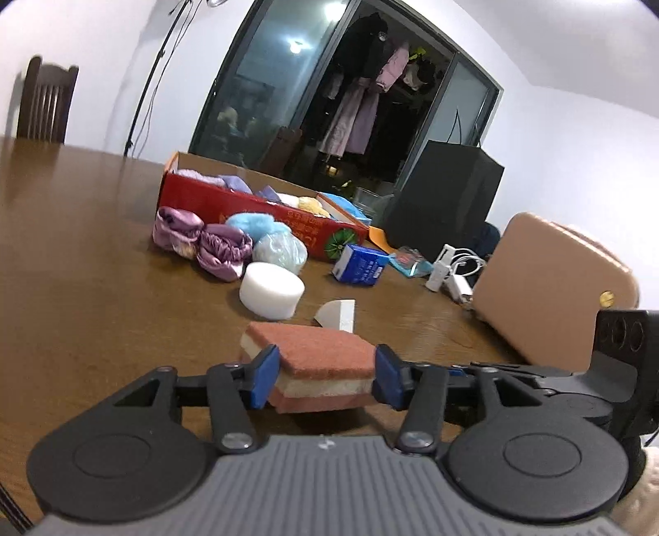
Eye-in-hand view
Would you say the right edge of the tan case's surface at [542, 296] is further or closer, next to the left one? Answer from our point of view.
Closer.
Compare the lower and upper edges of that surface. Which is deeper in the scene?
The upper edge.
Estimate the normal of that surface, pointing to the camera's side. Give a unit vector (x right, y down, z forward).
x=-0.87, y=-0.23, z=-0.43
